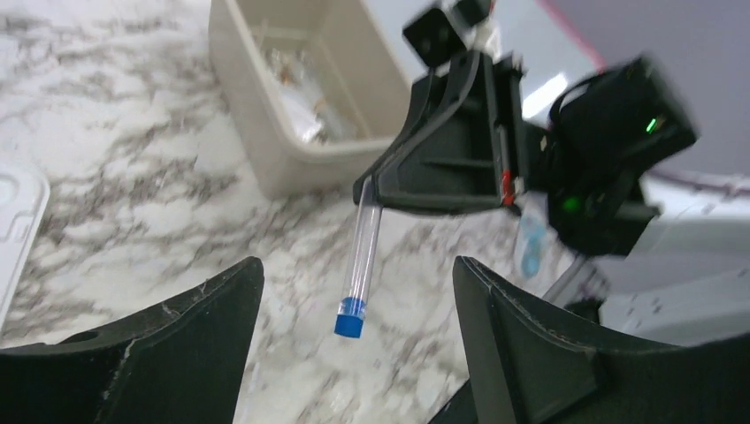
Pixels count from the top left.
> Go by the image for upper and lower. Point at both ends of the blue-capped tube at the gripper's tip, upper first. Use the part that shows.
374,179 and 348,337
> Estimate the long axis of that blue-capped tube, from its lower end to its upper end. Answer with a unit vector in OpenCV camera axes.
[0.14, -0.87, 0.48]
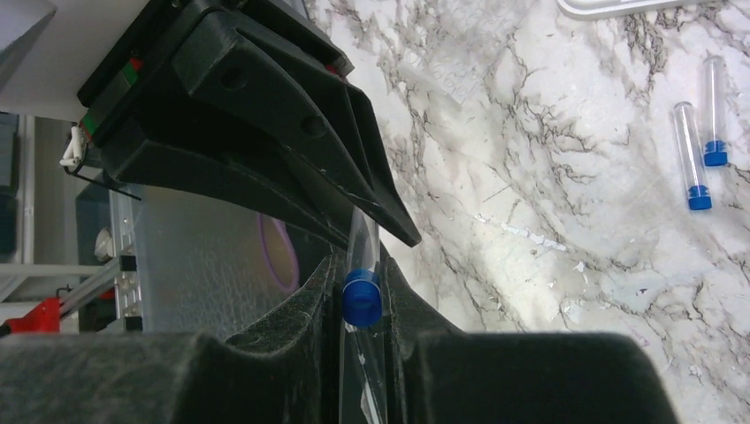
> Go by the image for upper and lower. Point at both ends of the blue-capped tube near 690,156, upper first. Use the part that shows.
681,102 and 700,209
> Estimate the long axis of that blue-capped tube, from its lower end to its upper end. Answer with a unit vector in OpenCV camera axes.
[0.00, -0.98, 0.20]
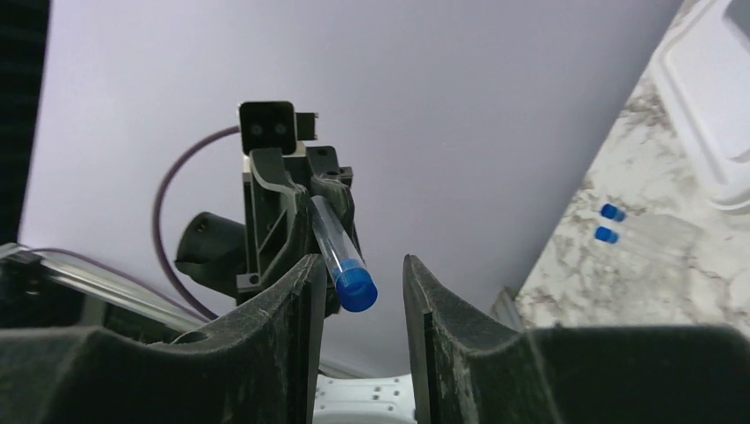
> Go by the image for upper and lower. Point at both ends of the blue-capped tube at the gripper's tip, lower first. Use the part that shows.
366,309 and 311,197
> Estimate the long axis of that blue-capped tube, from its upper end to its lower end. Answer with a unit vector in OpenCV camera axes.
[0.32, 0.39, -0.86]
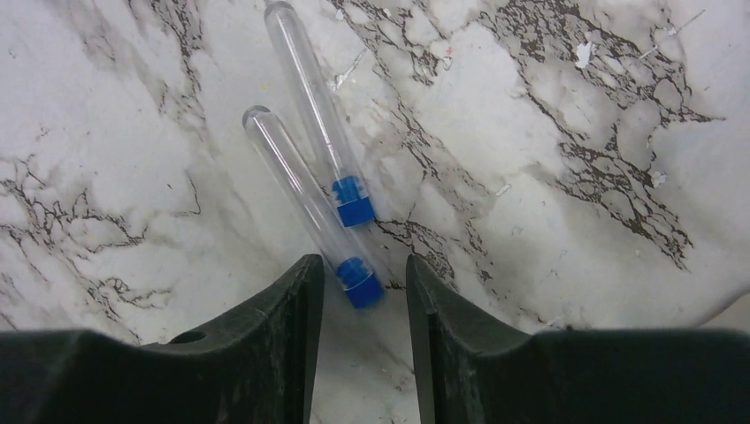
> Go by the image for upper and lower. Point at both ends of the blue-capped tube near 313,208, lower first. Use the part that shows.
374,302 and 250,108
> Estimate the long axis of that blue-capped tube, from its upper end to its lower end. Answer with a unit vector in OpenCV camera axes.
[0.53, 0.85, 0.06]
